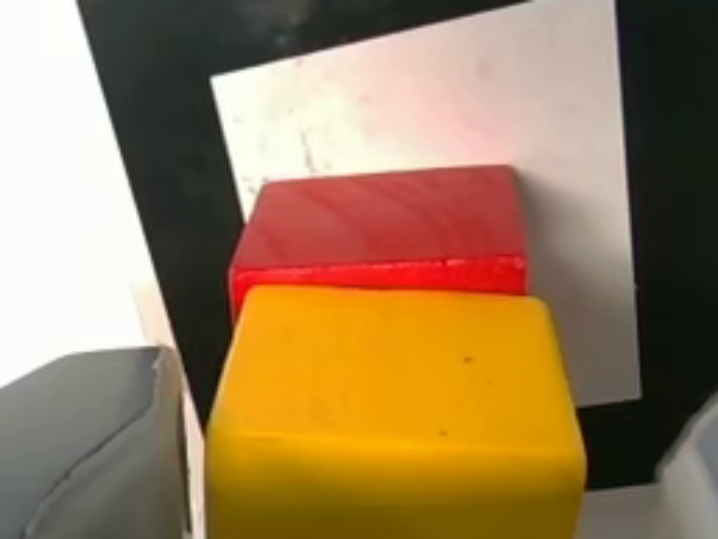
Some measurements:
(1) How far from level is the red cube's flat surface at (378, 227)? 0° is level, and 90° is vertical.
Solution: 89°
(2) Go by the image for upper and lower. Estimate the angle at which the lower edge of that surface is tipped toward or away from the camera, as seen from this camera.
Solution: 69° toward
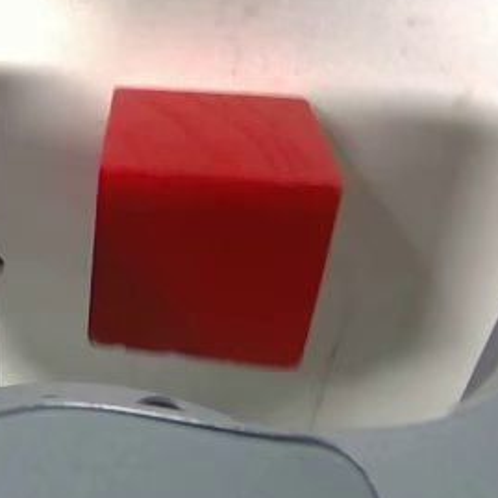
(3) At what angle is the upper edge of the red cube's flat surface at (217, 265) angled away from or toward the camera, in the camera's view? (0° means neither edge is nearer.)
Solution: 28° toward
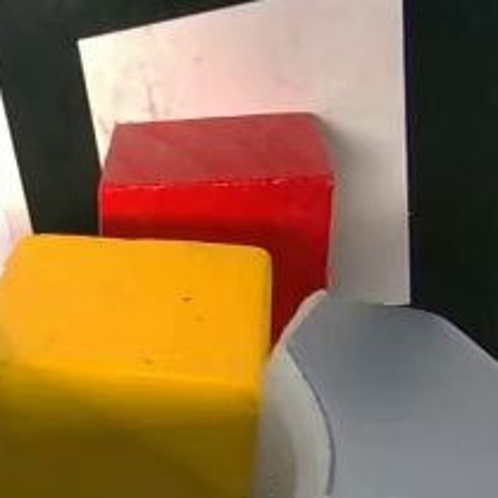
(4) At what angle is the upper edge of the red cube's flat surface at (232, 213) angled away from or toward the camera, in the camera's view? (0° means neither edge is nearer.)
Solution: 18° toward
